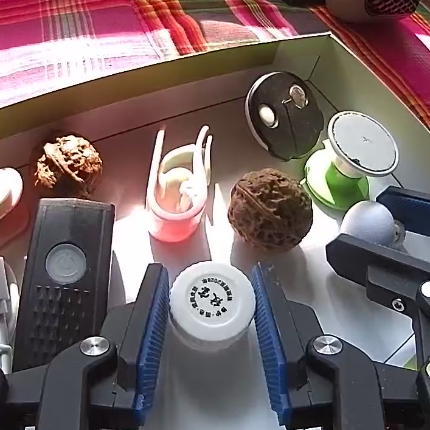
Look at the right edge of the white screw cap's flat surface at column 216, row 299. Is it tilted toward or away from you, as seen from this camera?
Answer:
away from me
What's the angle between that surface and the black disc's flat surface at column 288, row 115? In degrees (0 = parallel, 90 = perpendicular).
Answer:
32 degrees
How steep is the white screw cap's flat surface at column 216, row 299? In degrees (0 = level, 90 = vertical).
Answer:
3 degrees
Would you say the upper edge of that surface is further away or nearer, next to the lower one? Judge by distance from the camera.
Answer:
further away
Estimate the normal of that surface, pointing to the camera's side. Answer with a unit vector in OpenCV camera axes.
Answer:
[0.15, -0.49, -0.86]
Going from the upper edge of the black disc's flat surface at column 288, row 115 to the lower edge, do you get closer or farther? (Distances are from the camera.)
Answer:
closer
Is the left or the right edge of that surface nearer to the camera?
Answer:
the left edge
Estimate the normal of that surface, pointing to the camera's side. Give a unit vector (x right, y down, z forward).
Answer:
[0.53, -0.10, -0.84]
